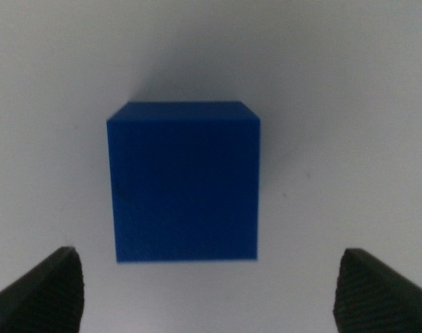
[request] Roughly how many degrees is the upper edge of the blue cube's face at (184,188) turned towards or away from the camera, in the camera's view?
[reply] Towards the camera by 15 degrees
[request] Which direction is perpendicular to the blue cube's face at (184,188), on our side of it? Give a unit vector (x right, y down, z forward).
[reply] [0.05, 0.20, -0.98]
